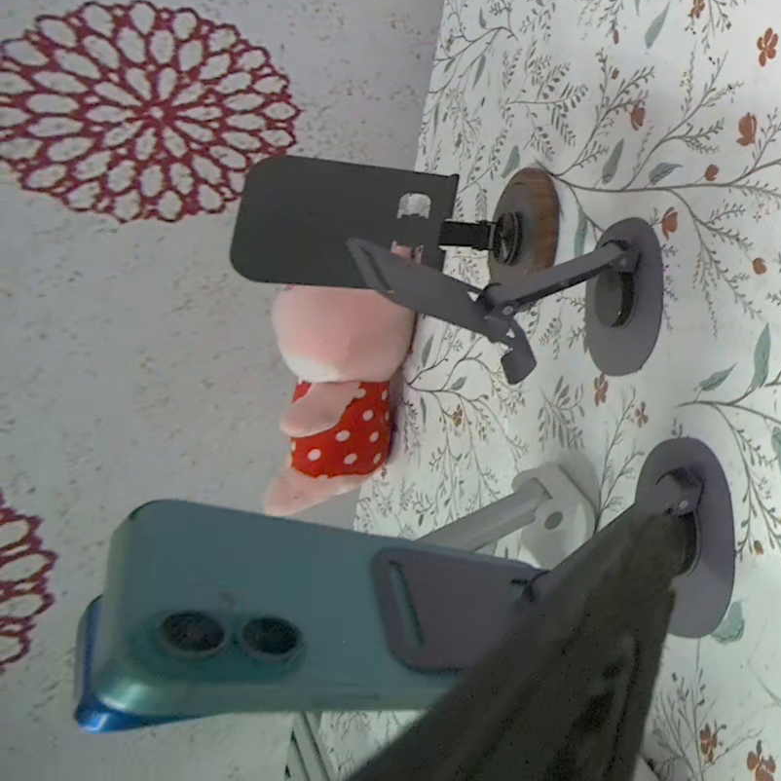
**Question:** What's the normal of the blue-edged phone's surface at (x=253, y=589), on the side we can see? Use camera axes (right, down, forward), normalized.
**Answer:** (0.57, -0.75, -0.33)

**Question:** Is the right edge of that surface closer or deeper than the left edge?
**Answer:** deeper

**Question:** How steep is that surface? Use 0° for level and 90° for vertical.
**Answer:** 62°

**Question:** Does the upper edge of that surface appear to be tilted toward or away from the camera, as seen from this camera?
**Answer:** away

